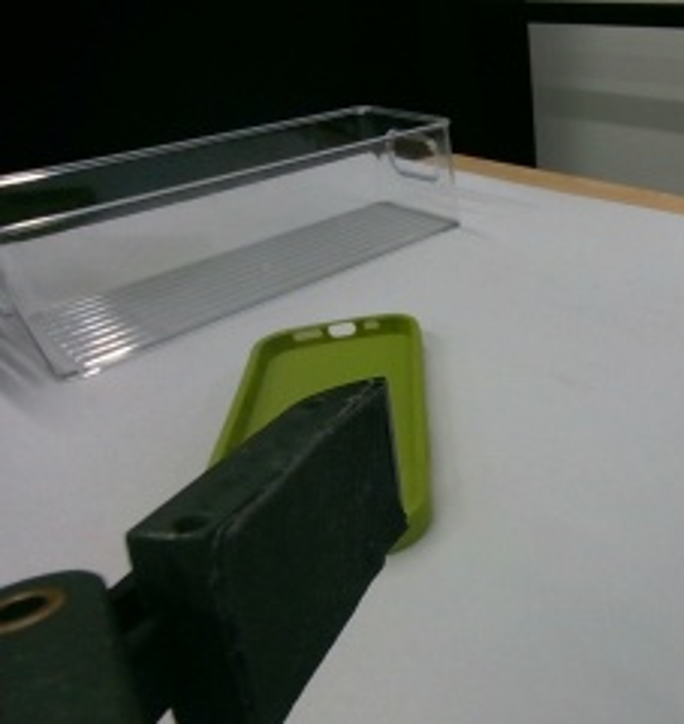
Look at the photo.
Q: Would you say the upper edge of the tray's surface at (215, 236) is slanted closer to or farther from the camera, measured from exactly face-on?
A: Closer
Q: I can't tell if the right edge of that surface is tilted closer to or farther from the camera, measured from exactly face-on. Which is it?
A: Farther
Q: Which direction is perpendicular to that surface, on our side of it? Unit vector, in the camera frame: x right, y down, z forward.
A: [0.57, 0.34, -0.75]
